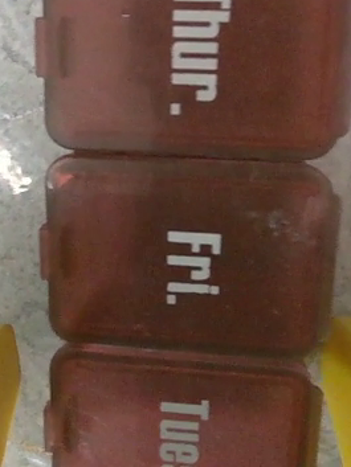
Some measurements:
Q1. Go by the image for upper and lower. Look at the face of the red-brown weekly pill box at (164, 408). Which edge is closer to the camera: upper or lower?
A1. the upper edge

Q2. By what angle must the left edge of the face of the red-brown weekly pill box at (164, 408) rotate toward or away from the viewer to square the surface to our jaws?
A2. turn it toward the viewer by 6 deg

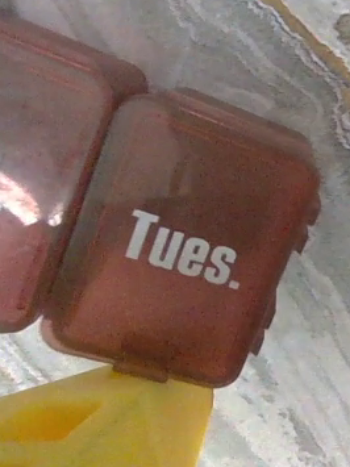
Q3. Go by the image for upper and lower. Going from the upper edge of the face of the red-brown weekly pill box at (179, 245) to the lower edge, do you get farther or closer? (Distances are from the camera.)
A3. farther

